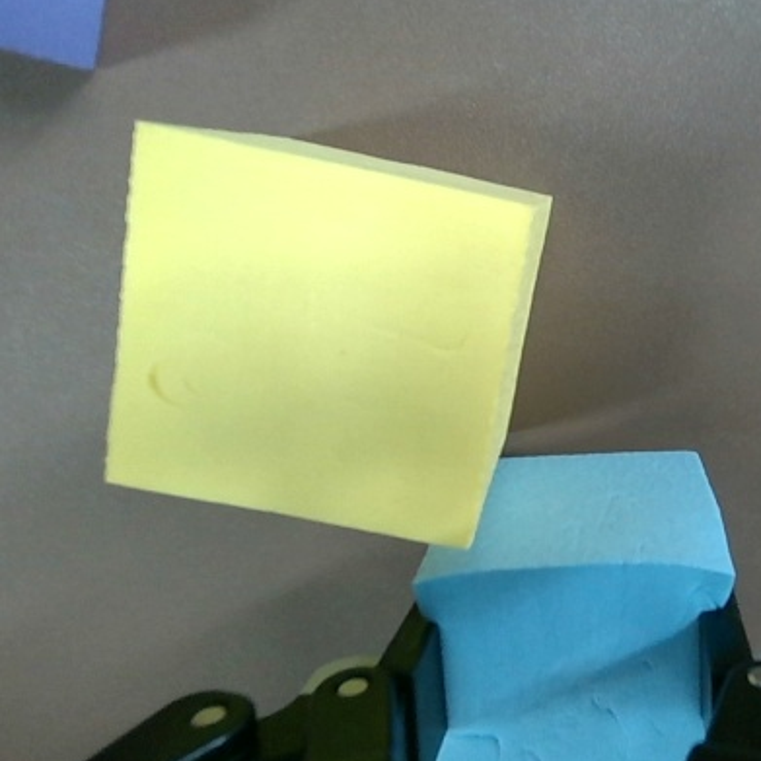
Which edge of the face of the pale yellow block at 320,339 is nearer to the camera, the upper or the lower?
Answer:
upper
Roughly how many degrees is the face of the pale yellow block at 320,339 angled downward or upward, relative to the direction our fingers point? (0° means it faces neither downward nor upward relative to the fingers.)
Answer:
5° down
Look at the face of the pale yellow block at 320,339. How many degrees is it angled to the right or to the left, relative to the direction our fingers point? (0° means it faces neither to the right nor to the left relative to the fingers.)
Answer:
2° right
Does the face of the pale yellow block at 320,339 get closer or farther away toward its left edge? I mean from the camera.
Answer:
farther away
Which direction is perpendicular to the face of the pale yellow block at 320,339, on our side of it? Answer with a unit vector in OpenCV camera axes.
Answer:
[-0.26, 0.25, -0.93]
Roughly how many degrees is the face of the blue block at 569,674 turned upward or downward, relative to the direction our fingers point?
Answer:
2° down
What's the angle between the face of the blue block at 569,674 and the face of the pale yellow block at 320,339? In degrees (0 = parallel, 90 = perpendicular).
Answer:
3°
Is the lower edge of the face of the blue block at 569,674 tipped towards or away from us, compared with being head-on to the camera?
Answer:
away
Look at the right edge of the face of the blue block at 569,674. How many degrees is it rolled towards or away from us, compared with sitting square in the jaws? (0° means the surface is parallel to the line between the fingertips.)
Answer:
2° away
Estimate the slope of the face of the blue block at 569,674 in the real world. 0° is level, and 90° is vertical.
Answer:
4°
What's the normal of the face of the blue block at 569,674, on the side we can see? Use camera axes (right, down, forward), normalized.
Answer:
[-0.27, 0.20, -0.94]
